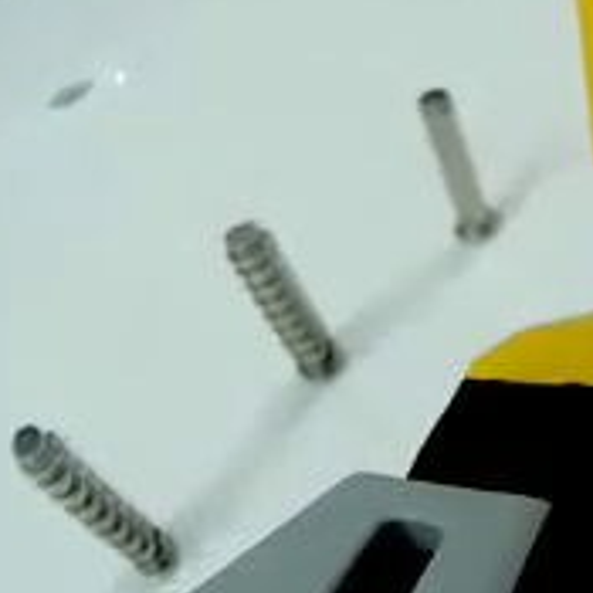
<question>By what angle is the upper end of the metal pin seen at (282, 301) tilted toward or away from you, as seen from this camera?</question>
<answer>39 deg toward.</answer>
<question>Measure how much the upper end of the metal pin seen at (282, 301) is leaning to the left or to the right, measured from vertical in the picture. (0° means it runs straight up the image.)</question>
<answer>31 deg left.</answer>
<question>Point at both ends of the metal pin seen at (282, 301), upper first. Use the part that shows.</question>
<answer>(239, 224) and (329, 375)</answer>
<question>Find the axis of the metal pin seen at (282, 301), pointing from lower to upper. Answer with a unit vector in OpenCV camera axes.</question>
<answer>x=-0.38, y=-0.69, z=-0.62</answer>
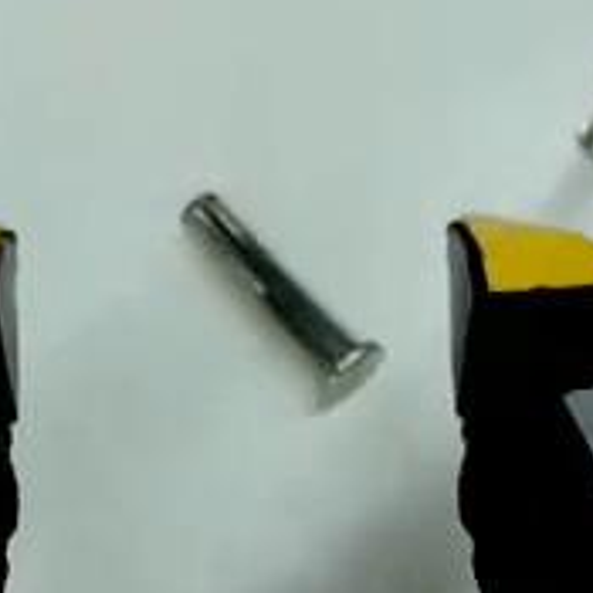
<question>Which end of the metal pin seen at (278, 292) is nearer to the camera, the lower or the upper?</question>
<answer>Lower.</answer>
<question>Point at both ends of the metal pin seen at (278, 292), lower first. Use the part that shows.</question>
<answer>(365, 382) and (194, 198)</answer>
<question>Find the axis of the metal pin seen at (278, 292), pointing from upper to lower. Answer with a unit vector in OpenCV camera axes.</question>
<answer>x=0.61, y=0.69, z=-0.39</answer>
